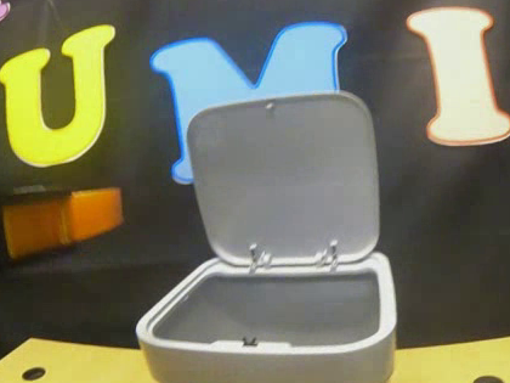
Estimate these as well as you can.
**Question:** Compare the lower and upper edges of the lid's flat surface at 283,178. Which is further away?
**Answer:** Lower.

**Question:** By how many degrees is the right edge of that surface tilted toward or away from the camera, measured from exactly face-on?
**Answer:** 11° toward.

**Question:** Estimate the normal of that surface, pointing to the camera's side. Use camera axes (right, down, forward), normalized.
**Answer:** (-0.24, 0.27, -0.93)

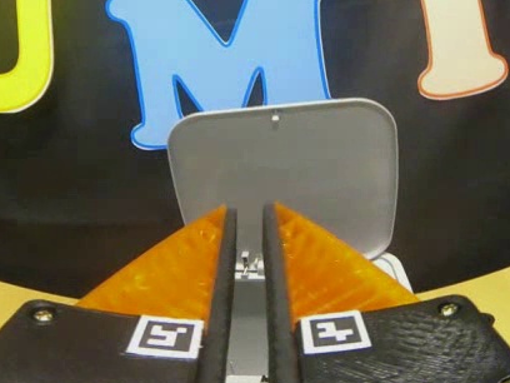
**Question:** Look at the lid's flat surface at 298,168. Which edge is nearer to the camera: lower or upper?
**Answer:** Upper.

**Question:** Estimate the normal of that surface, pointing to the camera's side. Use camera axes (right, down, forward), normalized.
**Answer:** (-0.06, 0.43, -0.90)

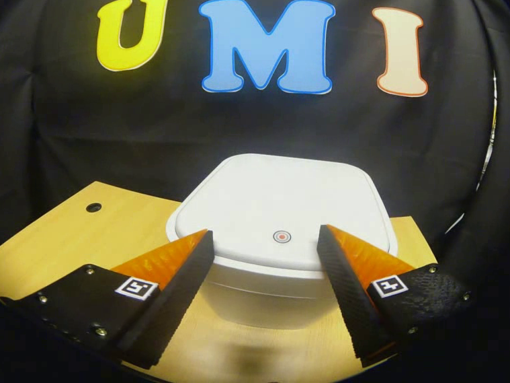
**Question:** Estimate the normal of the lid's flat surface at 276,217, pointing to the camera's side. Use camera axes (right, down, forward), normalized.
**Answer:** (0.02, -0.80, -0.61)

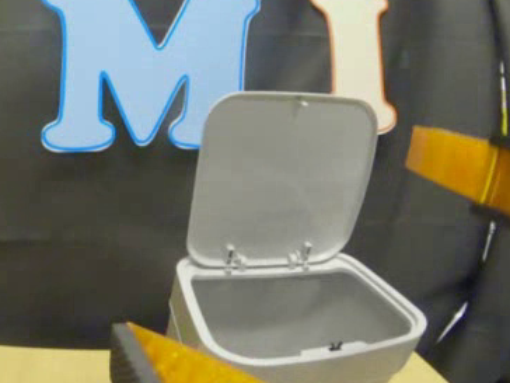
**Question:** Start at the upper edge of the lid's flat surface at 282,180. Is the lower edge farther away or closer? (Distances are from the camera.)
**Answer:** Farther away.

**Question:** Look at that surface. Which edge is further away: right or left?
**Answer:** Right.

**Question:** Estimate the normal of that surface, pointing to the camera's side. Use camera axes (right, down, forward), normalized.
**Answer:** (0.38, 0.34, -0.86)

